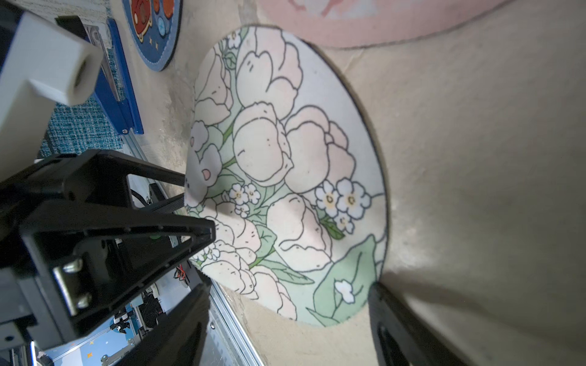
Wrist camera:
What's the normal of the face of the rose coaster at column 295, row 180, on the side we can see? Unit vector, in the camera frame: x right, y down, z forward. (-0.64, 0.24, -0.73)
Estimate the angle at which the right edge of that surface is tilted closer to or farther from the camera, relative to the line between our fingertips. 40 degrees closer
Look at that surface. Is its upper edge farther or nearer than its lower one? nearer
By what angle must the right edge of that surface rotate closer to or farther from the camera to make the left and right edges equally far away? turn it 40 degrees farther from the camera
